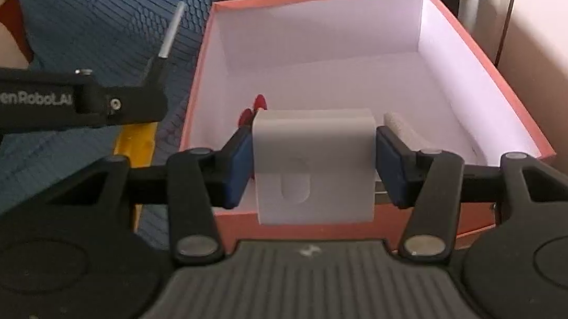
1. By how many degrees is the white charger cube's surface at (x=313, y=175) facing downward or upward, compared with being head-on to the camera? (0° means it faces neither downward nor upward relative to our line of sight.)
26° downward
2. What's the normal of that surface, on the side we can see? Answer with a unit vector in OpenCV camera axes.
x=-0.05, y=0.40, z=-0.91
